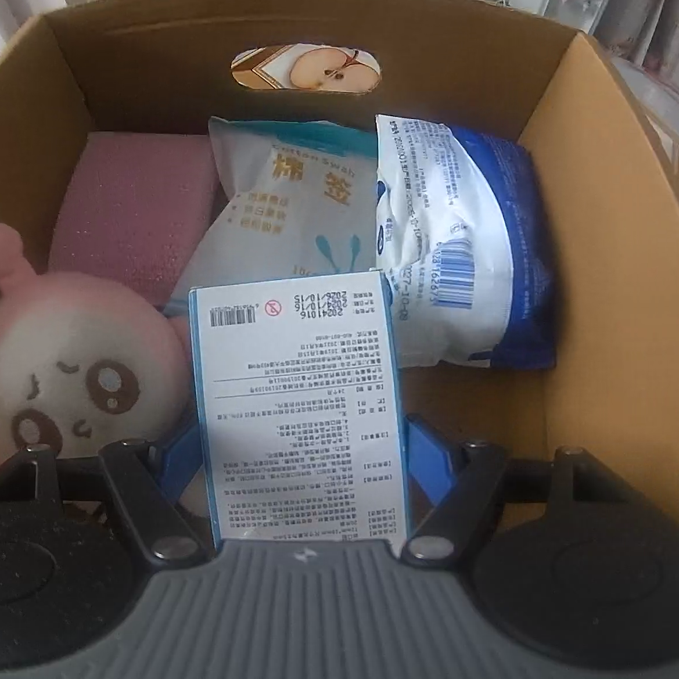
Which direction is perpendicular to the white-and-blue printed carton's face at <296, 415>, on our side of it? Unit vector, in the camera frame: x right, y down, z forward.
[0.09, -0.19, -0.98]
